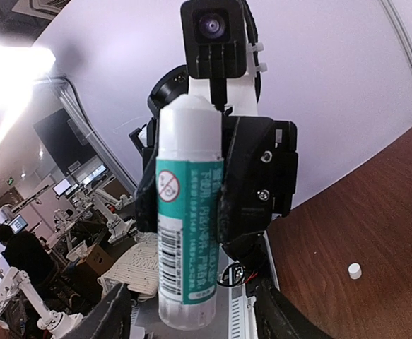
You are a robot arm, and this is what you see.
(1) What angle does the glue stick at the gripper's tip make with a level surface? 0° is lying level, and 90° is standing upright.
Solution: 53°
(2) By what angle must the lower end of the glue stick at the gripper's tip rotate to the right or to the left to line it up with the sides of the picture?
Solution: 0°
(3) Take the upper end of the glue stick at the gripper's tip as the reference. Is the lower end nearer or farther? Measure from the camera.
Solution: farther
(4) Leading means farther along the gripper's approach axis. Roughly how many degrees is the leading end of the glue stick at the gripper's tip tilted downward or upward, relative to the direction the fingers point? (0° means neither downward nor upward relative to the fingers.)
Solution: up by 71°
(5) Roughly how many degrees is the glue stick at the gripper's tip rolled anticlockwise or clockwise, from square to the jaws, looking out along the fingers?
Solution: clockwise by 1°
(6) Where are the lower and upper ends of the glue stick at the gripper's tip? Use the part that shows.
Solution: column 188, row 329 and column 188, row 94
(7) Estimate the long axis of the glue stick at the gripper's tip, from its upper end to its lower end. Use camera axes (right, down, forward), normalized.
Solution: [-0.01, 1.00, 0.08]
